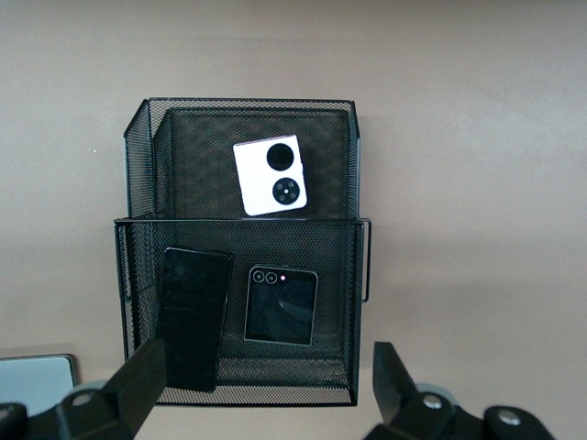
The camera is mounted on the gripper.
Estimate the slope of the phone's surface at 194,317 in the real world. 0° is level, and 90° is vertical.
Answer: 2°
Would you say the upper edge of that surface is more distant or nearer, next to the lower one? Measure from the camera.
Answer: nearer
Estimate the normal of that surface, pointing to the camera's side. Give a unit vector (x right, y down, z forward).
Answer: (0.00, 0.08, -1.00)
